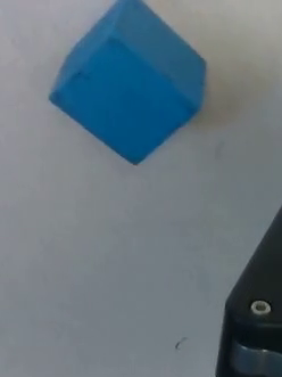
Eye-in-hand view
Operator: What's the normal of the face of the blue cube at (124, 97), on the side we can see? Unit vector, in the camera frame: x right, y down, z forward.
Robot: [-0.14, 0.58, -0.80]
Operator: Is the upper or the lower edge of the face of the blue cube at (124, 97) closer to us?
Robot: the upper edge
